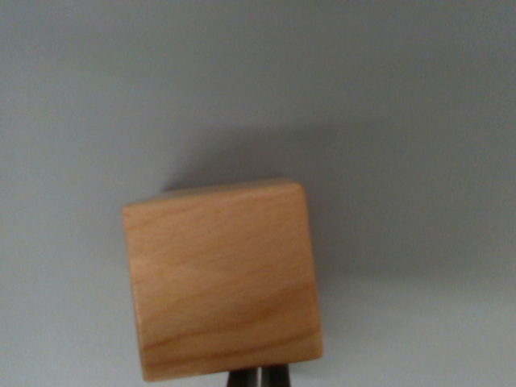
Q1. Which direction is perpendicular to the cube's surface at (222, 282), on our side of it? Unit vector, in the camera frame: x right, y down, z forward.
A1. x=0.01, y=0.04, z=-1.00

